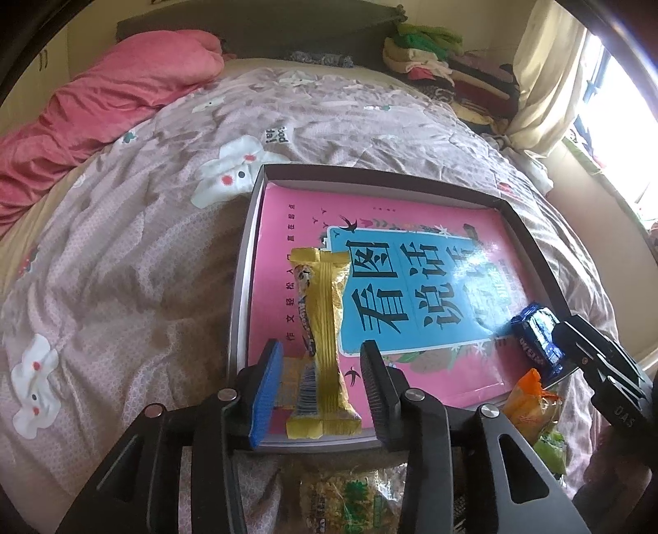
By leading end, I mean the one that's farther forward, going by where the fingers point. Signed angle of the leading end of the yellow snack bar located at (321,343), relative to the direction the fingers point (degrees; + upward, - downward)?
54
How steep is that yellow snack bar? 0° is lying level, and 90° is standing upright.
14 degrees.
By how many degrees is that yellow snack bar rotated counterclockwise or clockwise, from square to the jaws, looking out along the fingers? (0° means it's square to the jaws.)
CCW by 1 degree.
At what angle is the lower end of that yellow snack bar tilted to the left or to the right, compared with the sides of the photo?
Right by 1 degree.
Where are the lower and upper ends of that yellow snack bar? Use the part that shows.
(322,438) and (320,248)
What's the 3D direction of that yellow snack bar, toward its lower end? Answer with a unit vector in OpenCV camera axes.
x=0.02, y=0.92, z=-0.40
